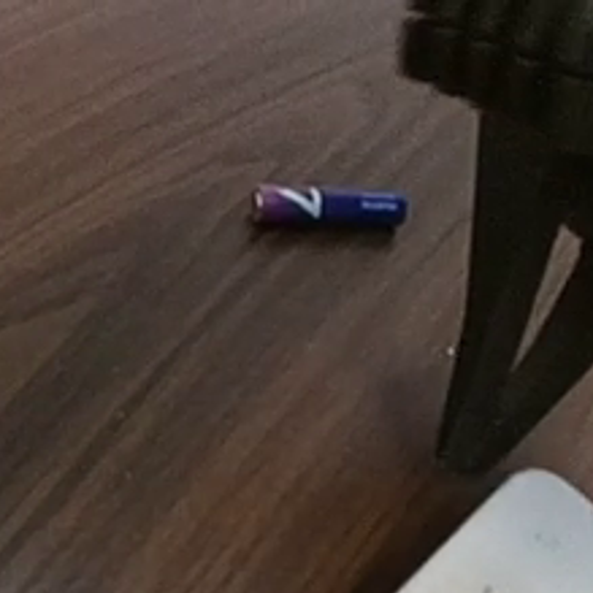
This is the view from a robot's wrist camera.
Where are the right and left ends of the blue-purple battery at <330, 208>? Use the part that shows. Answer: <407, 213> and <252, 205>
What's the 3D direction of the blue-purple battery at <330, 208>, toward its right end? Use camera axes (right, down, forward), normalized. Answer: x=0.93, y=0.00, z=0.37
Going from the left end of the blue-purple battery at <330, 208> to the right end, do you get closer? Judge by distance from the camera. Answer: no
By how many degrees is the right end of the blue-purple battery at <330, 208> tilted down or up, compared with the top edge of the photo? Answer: 3° down
